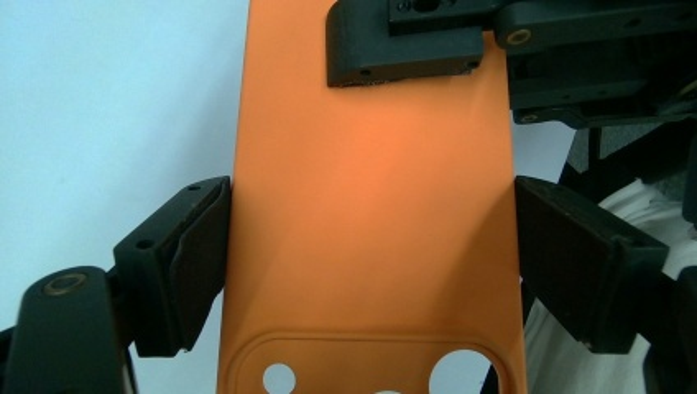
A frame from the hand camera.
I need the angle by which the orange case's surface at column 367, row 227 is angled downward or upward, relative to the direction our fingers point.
29 degrees upward

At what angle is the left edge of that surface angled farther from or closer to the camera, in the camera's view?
3 degrees closer to the camera

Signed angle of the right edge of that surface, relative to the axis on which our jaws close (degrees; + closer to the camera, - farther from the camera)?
0

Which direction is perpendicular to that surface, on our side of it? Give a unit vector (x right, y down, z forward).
x=0.00, y=-0.19, z=-0.98

